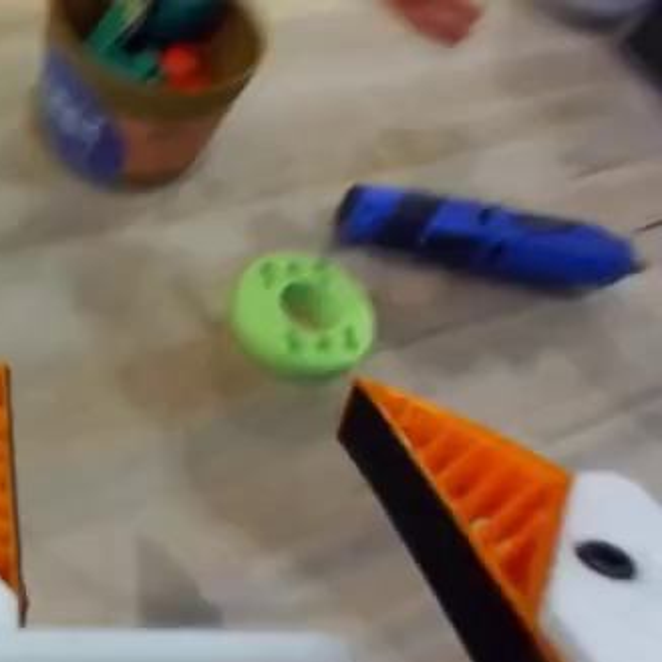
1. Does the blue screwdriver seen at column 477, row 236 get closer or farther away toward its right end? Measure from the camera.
Farther away
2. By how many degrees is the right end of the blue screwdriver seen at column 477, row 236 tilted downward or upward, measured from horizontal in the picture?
12° downward
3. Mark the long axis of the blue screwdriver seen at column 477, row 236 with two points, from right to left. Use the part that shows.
column 641, row 270 and column 339, row 207
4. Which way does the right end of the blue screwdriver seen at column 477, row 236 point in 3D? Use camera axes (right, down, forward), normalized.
(0.88, 0.20, 0.42)
